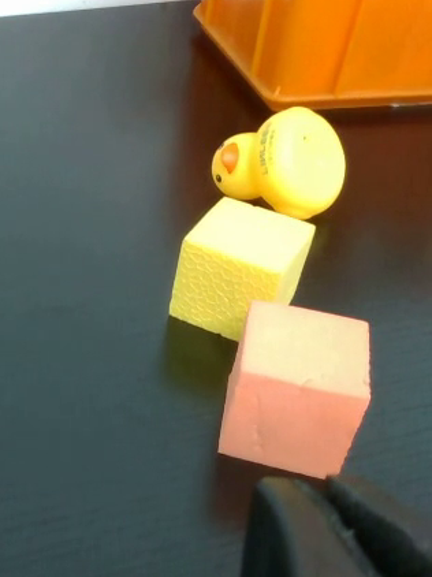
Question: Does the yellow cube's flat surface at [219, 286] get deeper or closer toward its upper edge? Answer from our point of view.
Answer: Closer

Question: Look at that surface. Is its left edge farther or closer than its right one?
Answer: Farther

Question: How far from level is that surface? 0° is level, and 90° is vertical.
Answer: 87 deg

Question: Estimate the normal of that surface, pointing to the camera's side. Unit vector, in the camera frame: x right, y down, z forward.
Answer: x=-0.39, y=0.47, z=-0.79

